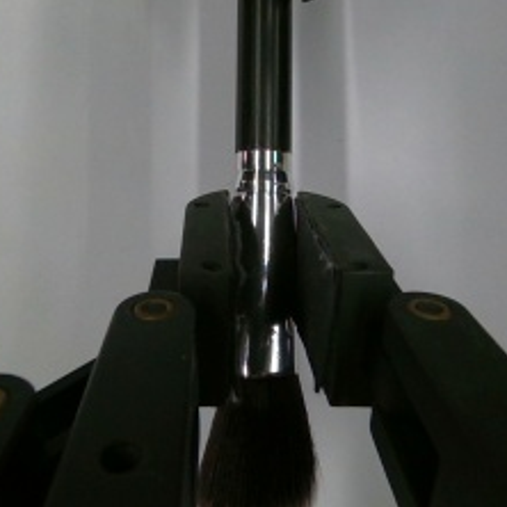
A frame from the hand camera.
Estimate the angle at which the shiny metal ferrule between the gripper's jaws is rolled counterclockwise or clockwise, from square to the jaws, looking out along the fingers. 2 degrees CCW.
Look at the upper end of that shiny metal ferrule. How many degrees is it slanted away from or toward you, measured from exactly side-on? 3 degrees toward.
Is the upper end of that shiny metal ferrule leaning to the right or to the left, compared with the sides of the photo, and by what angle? 2 degrees left.
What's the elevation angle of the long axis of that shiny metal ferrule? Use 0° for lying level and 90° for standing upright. 4 degrees.
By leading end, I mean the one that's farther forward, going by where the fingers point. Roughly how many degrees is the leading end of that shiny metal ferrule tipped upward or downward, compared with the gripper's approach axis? 72 degrees up.
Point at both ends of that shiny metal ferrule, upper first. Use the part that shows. x=259, y=149 and x=268, y=377
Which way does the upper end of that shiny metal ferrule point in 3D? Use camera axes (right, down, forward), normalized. x=-0.04, y=-1.00, z=-0.04
